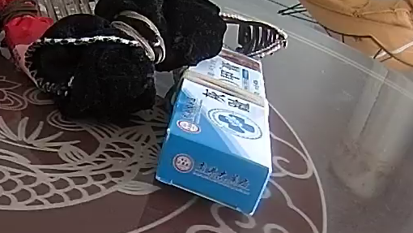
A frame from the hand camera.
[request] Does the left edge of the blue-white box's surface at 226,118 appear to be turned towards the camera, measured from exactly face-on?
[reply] yes
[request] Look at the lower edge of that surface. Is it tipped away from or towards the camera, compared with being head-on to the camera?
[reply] towards the camera
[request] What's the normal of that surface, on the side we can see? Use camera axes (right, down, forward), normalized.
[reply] (0.29, -0.87, -0.39)
